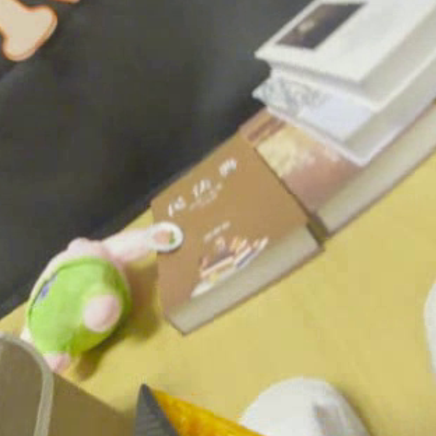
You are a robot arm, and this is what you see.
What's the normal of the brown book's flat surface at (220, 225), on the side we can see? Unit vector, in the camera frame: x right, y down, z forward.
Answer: (-0.57, -0.66, -0.50)
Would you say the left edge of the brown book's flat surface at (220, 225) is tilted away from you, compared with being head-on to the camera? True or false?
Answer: true
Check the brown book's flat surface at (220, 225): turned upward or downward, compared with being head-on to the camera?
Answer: up
